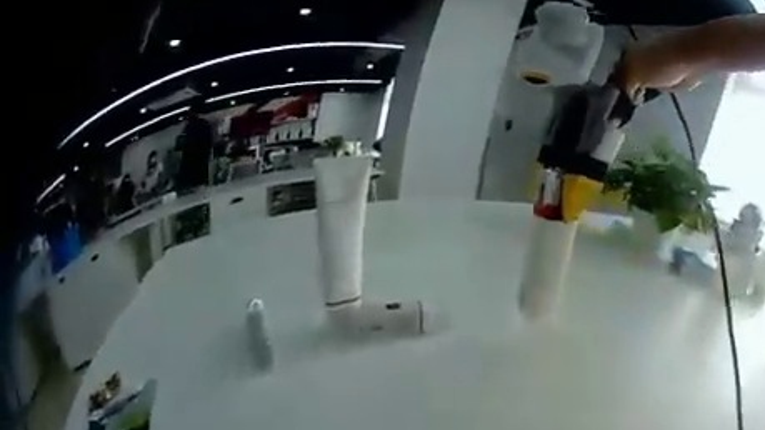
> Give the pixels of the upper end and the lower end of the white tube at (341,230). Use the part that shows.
(345,156) and (342,305)
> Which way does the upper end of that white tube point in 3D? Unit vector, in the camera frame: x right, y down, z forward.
[0.02, -0.98, -0.18]
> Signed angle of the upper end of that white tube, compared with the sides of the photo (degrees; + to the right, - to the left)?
1
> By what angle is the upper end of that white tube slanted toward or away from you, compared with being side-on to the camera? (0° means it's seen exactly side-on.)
toward me by 13°
